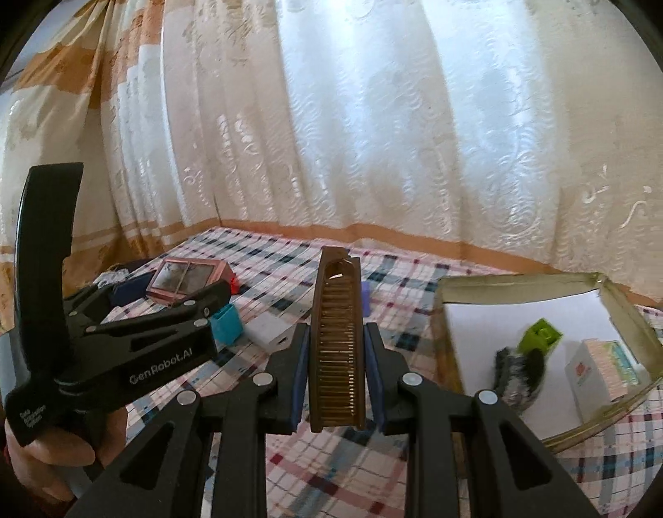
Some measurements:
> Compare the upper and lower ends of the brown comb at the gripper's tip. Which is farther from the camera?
Upper.
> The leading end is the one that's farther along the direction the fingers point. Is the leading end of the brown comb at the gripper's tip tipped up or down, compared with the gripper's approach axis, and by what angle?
Up by 36°.
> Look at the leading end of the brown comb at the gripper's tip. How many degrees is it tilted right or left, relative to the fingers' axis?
Right by 2°.
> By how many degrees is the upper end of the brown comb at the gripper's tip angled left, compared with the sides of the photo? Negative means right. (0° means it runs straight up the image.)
-2
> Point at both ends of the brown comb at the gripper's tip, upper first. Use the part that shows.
column 339, row 246 and column 333, row 432
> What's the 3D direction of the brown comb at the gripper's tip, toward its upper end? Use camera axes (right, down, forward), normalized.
[0.04, -0.77, 0.64]
